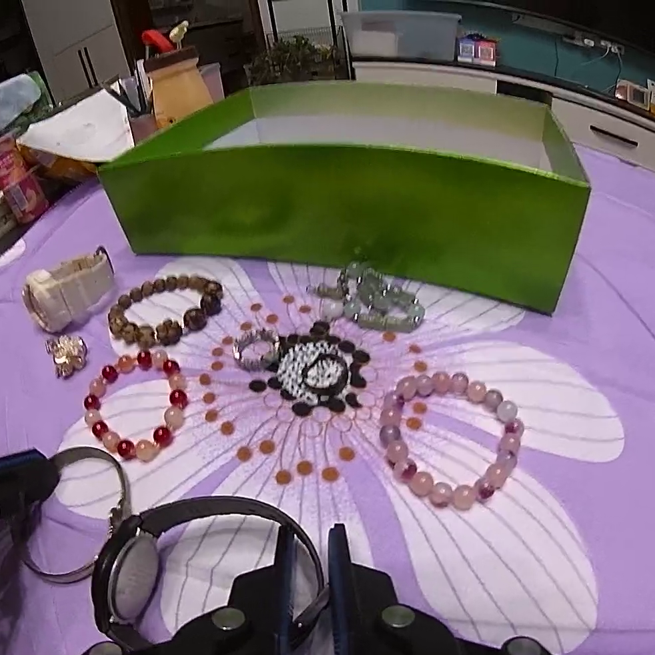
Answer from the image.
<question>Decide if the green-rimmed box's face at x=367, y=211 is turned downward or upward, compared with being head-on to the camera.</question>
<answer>down</answer>
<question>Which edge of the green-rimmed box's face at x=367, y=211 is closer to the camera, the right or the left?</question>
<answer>right</answer>
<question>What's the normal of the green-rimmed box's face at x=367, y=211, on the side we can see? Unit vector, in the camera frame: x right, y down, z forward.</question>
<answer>(-0.35, 0.67, -0.65)</answer>
